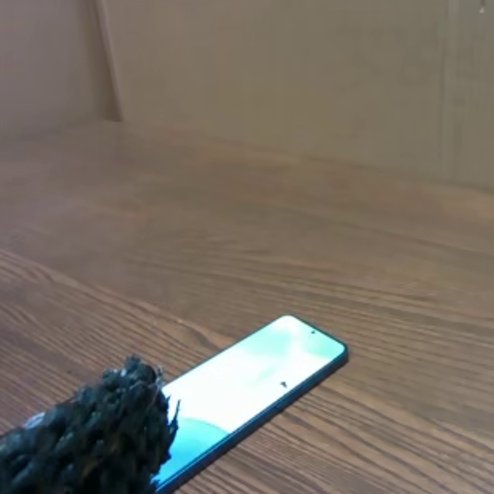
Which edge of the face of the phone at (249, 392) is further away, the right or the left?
left

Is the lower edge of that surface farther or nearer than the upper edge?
nearer

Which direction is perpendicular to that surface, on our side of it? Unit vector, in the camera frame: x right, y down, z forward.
[-0.17, -0.88, -0.44]

